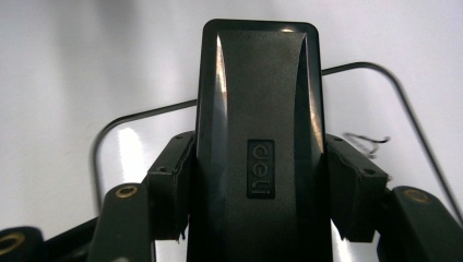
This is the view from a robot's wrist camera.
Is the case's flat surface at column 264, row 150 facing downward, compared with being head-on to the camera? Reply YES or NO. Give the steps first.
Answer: Normal (right, down, forward): [-0.01, -0.23, -0.97]
Result: NO
